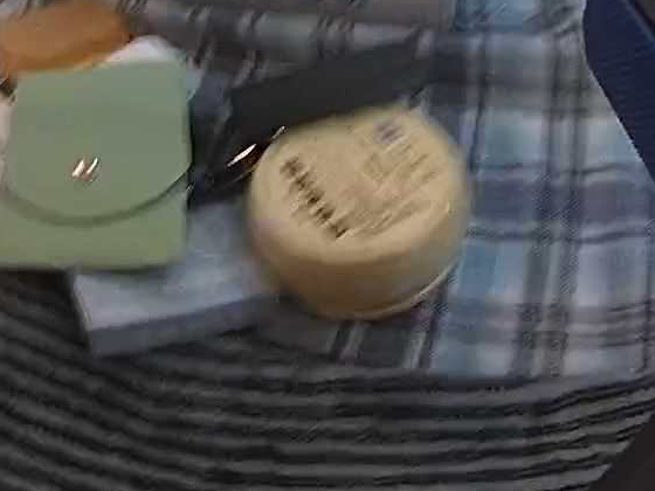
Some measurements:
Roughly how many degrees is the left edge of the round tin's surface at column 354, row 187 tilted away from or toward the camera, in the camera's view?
5 degrees away from the camera

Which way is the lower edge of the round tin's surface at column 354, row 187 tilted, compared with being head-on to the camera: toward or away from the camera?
toward the camera

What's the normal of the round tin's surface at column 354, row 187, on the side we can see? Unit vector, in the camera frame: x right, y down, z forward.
[-0.09, -0.46, -0.88]

